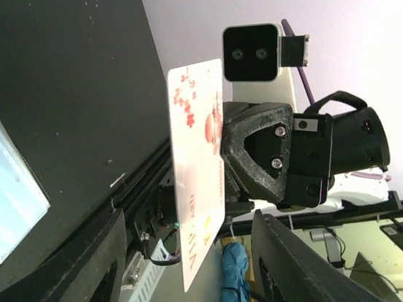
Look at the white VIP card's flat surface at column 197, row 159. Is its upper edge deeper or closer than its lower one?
Closer
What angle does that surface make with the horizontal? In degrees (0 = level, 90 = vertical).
18 degrees
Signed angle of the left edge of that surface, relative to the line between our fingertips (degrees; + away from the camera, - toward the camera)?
-65
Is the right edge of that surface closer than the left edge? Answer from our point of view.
No
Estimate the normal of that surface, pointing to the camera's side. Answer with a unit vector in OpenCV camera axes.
(0.92, 0.11, -0.37)
